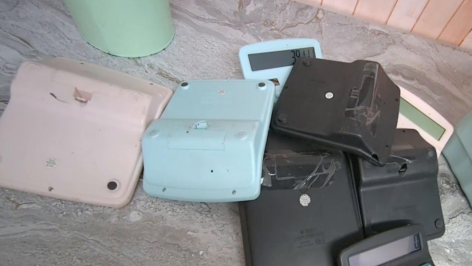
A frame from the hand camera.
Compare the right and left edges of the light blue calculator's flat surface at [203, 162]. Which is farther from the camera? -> Left
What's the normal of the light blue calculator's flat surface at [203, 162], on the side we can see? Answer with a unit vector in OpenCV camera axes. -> (-0.35, -0.04, -0.94)
